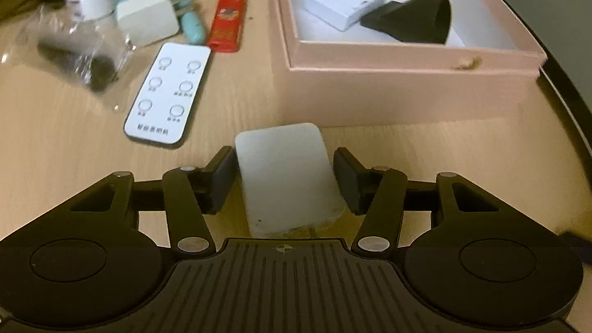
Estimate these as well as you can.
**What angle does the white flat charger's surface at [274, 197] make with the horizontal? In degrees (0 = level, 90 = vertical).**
18°

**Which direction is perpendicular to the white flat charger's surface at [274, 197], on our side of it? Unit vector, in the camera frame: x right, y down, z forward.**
[0.05, -0.15, -0.99]

